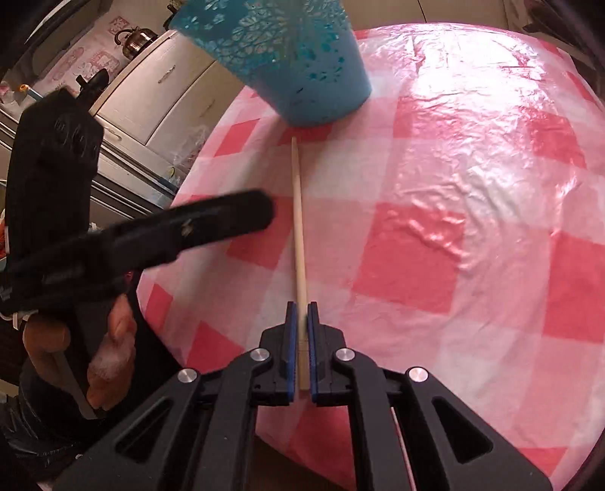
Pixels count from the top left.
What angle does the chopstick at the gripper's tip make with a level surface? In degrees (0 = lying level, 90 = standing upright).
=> 0°
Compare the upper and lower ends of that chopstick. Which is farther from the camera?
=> the upper end
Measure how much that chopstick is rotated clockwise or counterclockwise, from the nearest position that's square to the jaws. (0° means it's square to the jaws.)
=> 3° counterclockwise
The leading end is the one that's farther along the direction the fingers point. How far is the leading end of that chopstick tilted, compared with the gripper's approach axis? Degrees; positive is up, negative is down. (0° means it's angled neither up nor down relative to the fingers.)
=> 51
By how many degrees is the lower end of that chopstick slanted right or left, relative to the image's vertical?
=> 2° right
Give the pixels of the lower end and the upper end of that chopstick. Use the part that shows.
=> <305, 390> and <295, 136>
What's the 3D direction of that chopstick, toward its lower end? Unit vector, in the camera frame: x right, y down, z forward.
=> [0.04, 0.89, -0.44]
